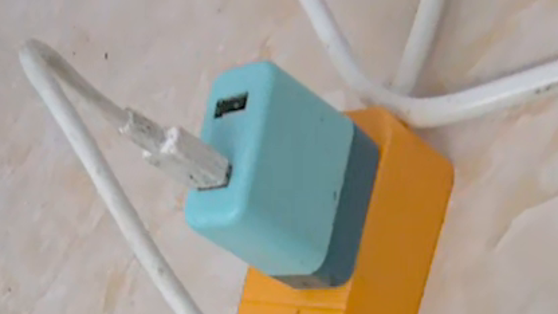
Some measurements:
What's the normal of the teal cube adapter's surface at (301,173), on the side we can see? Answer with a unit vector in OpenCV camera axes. x=0.65, y=-0.12, z=-0.75
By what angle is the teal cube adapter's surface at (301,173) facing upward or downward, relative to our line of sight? up by 8 deg
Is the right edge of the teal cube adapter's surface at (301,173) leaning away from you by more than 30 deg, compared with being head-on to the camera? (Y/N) Y
